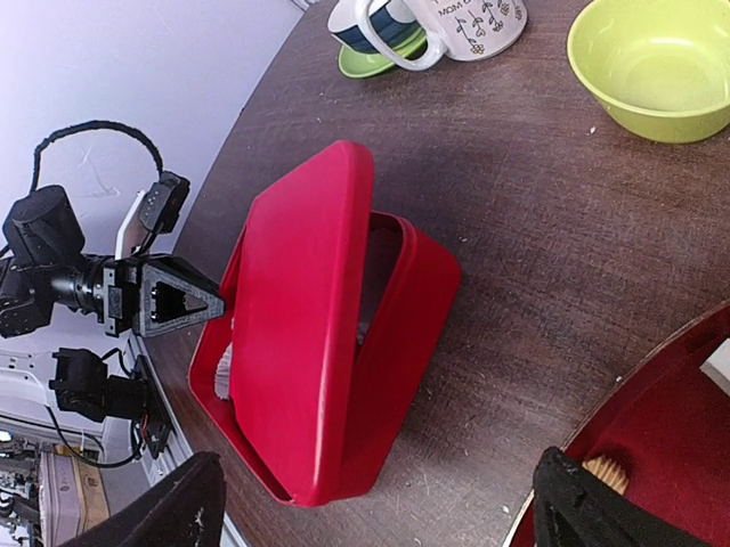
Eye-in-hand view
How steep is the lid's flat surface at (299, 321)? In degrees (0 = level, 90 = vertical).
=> 19 deg
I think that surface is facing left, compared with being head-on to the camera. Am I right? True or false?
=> true
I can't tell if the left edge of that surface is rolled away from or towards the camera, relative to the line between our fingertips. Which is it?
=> away
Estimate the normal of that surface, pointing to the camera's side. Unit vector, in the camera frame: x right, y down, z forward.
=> (-0.84, -0.13, -0.53)
